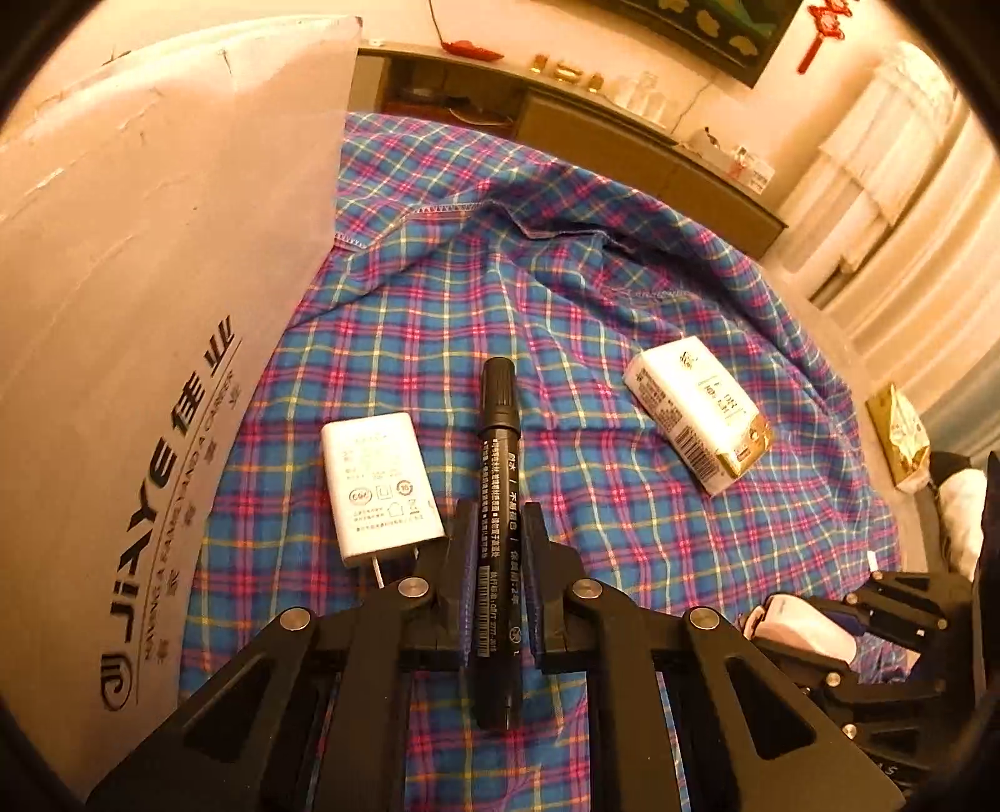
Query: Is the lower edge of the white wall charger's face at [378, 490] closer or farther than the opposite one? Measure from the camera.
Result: closer
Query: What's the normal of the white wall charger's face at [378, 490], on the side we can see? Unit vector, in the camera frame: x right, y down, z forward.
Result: x=0.31, y=-0.53, z=-0.79
